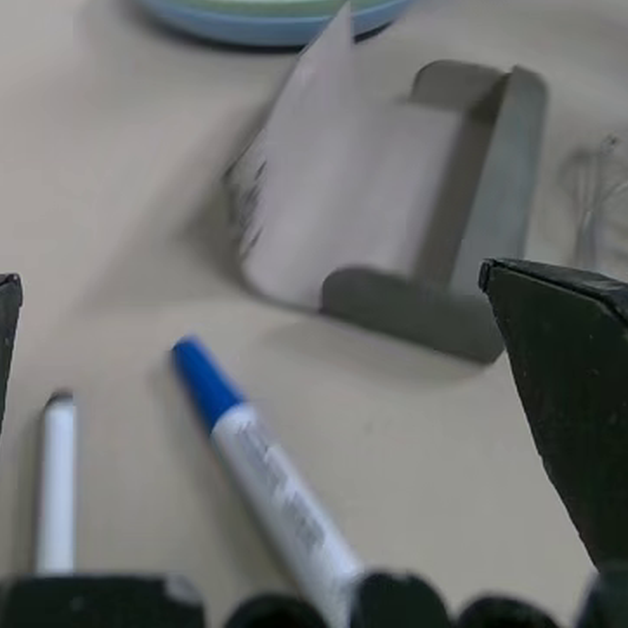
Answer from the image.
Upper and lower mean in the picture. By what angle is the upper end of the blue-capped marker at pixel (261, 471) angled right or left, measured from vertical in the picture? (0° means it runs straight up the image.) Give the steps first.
Ends: upper (178, 341); lower (357, 620)
Result: Left by 33 degrees
